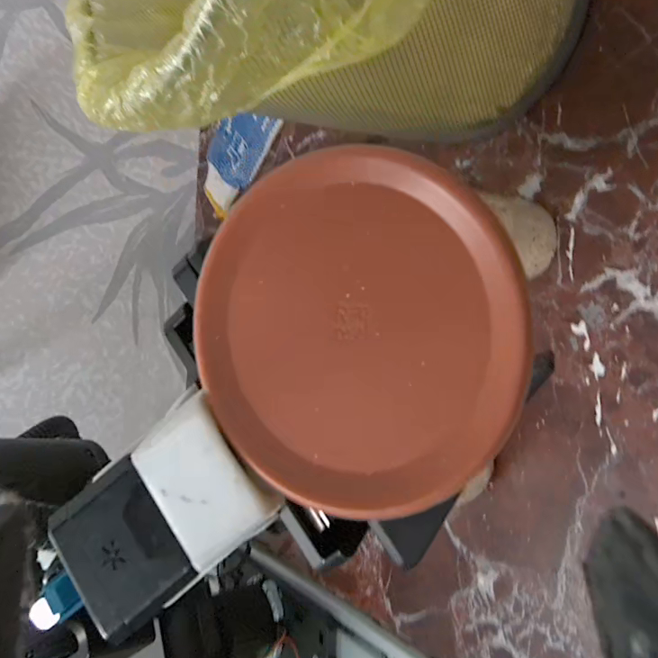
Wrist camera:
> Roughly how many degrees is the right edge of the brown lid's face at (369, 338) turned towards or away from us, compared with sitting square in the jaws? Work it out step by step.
Normal (right, down, forward): [-0.22, 0.10, -0.97]
Line between the fingertips: [1.00, 0.00, 0.04]
Result: towards by 14 degrees
